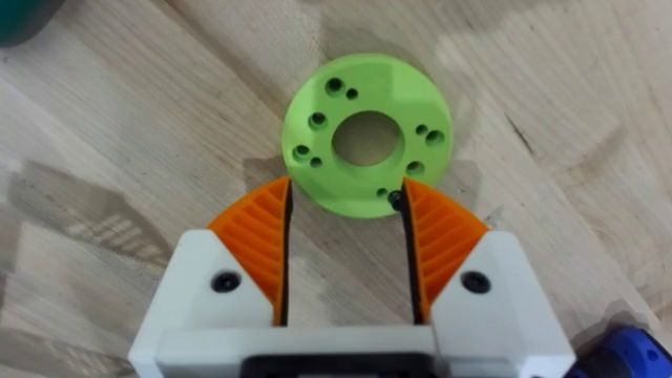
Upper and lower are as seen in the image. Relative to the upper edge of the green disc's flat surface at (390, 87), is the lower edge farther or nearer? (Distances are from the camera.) Farther.
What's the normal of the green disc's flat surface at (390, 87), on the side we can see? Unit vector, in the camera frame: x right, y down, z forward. (0.02, 0.45, -0.90)
